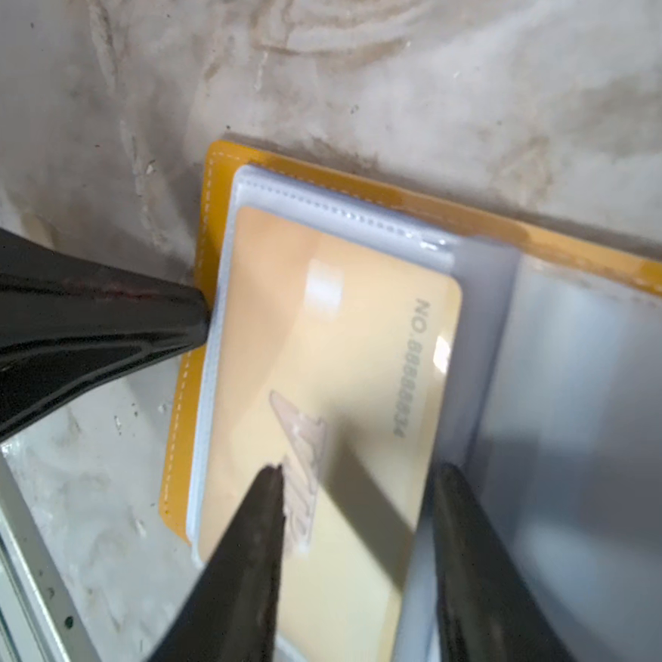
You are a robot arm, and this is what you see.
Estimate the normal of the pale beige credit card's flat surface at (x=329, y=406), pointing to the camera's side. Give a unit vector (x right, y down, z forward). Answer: [-0.60, 0.19, -0.78]
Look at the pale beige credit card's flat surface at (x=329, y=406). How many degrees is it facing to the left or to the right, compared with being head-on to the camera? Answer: left by 39 degrees
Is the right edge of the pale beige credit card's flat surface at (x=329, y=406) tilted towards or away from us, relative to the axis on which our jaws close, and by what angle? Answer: towards by 34 degrees
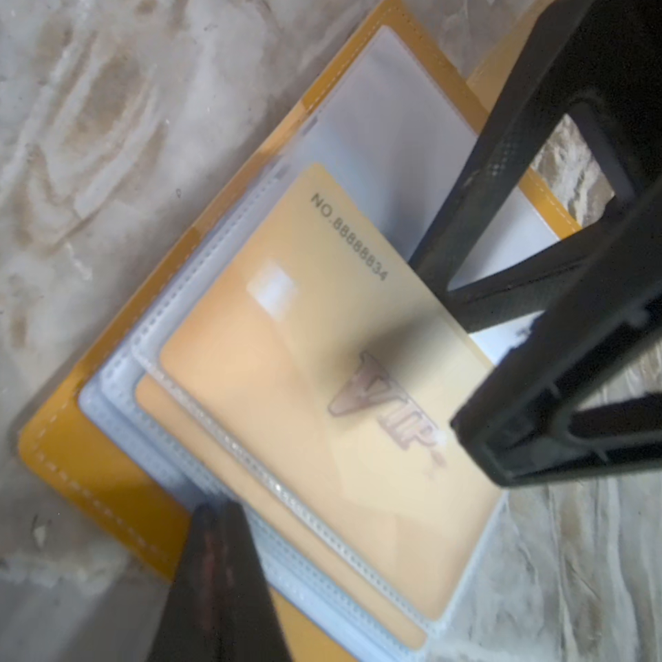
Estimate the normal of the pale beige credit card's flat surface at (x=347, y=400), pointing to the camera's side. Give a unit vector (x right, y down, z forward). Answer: [0.55, -0.01, -0.84]
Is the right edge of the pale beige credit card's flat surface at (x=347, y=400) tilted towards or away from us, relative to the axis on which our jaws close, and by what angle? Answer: away by 19 degrees
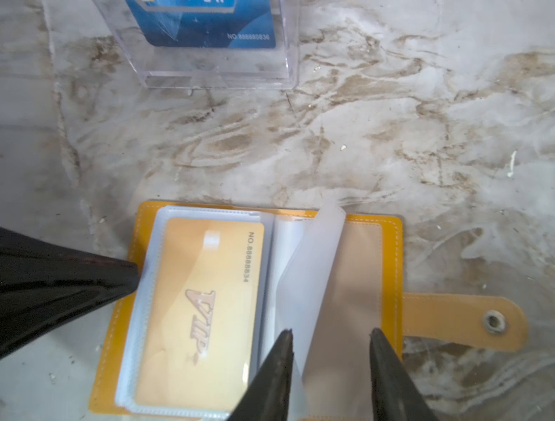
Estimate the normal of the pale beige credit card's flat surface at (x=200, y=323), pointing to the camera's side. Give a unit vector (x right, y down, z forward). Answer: [-0.22, -0.20, -0.96]
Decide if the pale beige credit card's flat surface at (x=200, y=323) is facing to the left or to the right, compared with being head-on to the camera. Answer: left
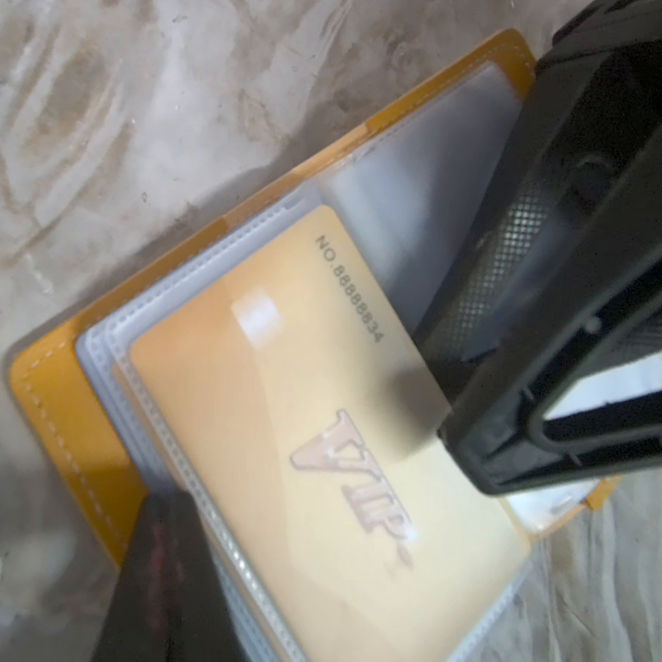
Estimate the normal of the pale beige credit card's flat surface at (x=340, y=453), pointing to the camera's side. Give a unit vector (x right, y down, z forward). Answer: [0.52, -0.03, -0.85]
